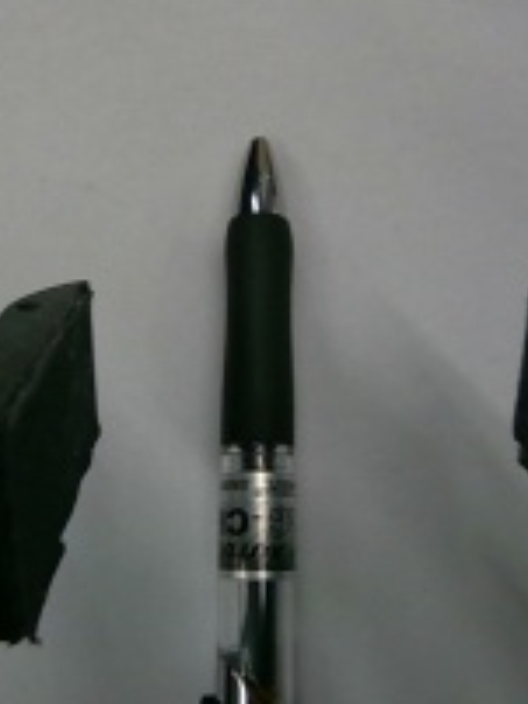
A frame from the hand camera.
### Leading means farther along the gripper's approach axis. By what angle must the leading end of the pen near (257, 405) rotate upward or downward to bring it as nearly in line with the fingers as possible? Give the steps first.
Ends: upper (260, 138); lower (253, 703)
Axis, lower to upper (right, down, forward): [0.01, -0.97, 0.23]
Fingers: [-0.03, -0.39, 0.92]
Result: turn it down by 53 degrees

